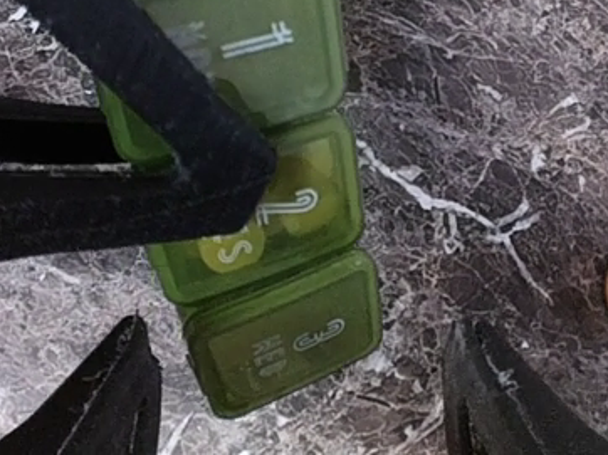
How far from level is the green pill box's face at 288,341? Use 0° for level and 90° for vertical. 36 deg.
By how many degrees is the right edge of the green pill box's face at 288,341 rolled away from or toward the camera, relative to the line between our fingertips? Away by 27 deg.
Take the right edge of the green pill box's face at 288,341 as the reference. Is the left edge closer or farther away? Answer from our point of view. Closer.
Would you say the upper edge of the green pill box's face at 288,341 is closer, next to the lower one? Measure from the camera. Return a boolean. True
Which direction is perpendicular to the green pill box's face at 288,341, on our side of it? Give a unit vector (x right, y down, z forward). x=0.45, y=0.35, z=-0.82
